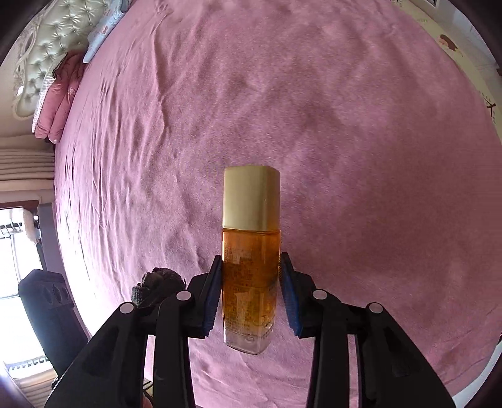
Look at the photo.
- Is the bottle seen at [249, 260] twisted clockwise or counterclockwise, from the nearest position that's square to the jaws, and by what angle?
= 0 degrees
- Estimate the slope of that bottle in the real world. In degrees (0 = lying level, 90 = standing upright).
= 4 degrees
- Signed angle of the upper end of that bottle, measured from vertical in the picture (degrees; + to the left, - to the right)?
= 0
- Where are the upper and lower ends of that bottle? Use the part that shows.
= [249, 165] and [249, 354]
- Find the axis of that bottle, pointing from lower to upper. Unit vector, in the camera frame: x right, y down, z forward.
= (0.00, -1.00, 0.03)
